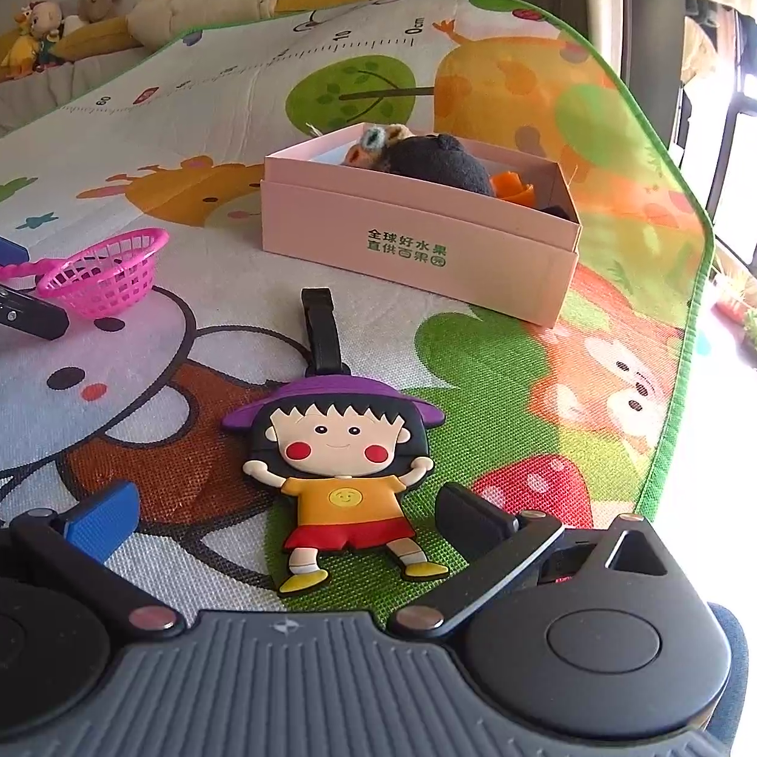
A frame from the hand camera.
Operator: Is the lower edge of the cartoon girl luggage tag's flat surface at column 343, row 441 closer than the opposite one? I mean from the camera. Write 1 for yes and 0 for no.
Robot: 1
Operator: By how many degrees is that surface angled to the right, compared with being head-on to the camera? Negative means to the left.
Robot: 7
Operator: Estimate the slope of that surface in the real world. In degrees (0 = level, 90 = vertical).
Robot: 1°.
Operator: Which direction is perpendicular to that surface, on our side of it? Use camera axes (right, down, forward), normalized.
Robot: [0.14, -0.75, -0.65]
